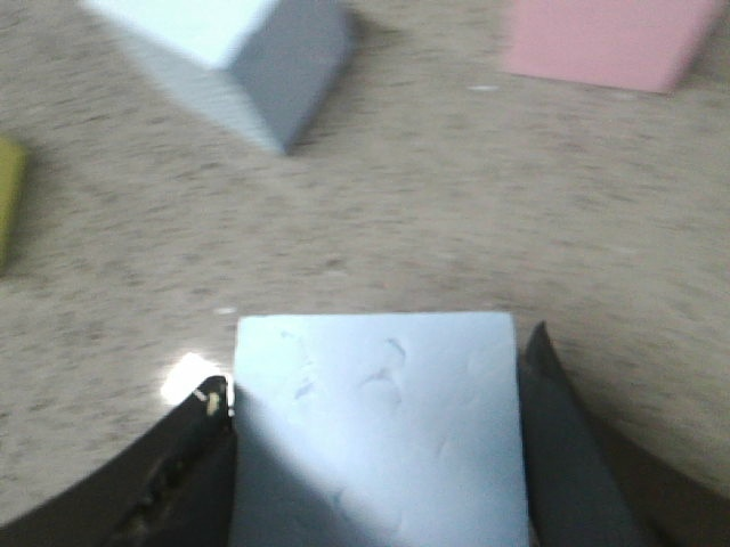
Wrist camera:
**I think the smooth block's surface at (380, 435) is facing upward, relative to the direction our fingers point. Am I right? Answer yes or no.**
yes

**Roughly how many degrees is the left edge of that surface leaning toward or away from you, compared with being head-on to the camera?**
0°

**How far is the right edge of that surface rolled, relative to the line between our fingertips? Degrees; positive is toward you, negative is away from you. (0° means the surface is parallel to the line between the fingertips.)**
0

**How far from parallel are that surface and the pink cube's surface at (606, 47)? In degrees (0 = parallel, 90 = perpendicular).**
85°

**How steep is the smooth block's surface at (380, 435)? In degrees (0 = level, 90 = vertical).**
7°

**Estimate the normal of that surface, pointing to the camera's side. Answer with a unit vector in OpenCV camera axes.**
(-0.02, -0.33, -0.94)

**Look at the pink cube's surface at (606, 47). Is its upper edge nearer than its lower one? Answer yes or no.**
yes

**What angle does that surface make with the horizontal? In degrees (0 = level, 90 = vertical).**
90°

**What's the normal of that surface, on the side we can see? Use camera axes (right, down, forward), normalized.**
(-0.25, 0.94, -0.24)

